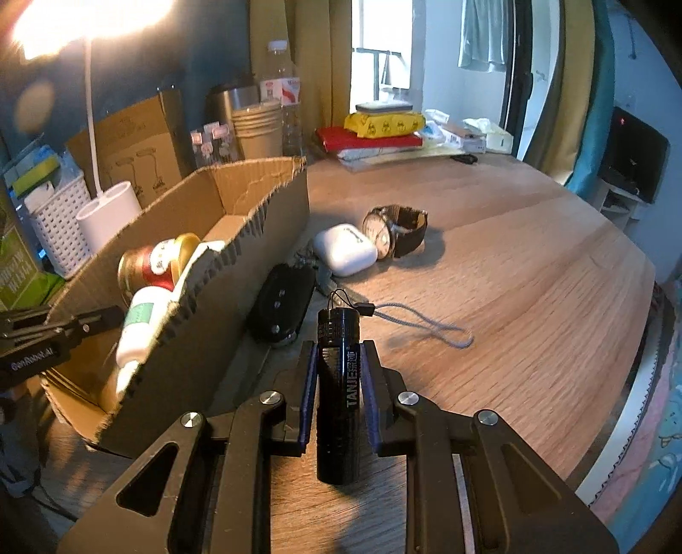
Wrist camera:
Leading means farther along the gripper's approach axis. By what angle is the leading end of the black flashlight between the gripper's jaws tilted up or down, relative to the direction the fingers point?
55° up
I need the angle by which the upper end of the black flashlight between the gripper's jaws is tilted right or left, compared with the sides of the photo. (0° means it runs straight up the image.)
0°
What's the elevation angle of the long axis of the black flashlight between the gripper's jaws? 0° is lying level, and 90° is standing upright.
26°
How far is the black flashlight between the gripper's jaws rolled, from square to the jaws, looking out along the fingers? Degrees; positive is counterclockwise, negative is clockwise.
0
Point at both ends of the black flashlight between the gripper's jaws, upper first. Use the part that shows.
x=338, y=307 and x=338, y=485
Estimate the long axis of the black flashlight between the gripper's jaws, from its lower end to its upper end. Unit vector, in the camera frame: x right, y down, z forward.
x=0.00, y=-0.94, z=0.35
